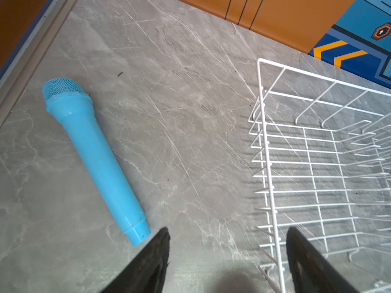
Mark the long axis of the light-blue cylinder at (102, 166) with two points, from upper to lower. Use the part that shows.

(55, 78) and (142, 240)

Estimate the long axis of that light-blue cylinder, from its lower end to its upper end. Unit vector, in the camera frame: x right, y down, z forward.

x=-0.51, y=-0.85, z=0.13

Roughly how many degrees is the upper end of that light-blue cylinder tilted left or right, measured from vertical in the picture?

left by 28 deg

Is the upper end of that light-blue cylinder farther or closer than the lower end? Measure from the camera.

farther

